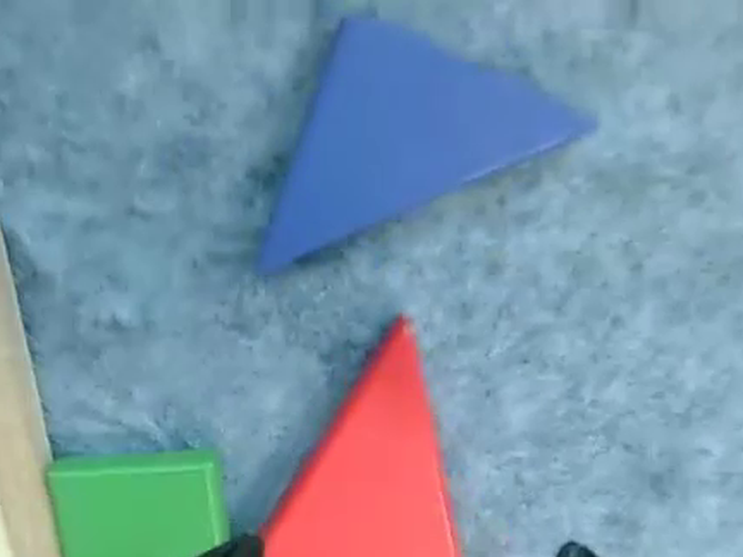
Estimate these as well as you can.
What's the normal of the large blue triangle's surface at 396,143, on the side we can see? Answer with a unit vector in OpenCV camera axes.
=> (0.06, 0.17, -0.98)
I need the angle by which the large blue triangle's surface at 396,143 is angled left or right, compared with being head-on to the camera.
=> 5 deg right
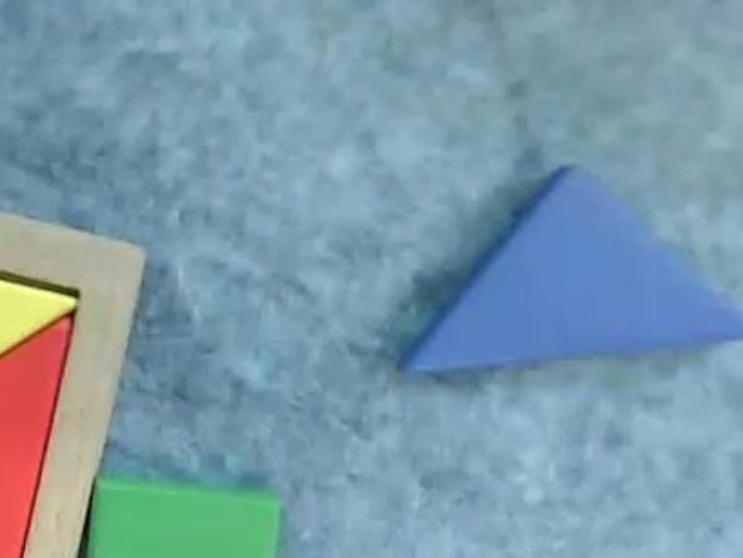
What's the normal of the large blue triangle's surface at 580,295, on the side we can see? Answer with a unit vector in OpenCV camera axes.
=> (0.23, -0.09, -0.97)
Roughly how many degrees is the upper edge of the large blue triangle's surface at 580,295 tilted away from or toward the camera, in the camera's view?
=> 4 deg away from the camera
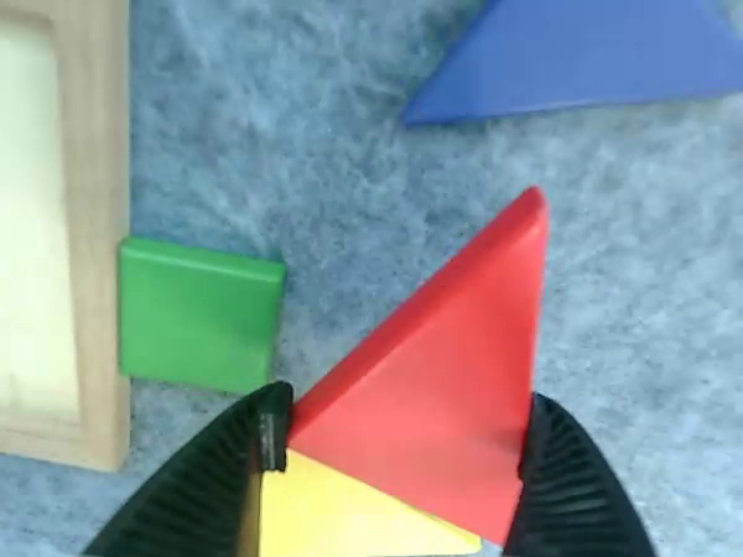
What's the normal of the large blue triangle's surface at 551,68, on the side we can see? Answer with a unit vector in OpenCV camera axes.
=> (-0.03, 0.47, -0.88)
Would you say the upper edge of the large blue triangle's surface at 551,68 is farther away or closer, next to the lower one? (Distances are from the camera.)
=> closer
